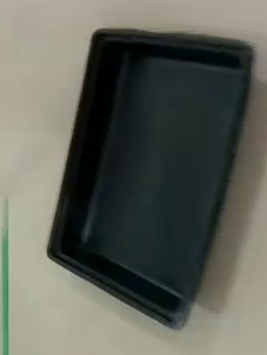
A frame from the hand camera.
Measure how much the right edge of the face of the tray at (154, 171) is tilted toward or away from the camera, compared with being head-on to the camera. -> 36 degrees toward
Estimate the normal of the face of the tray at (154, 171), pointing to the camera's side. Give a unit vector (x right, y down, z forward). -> (-0.62, -0.09, -0.78)
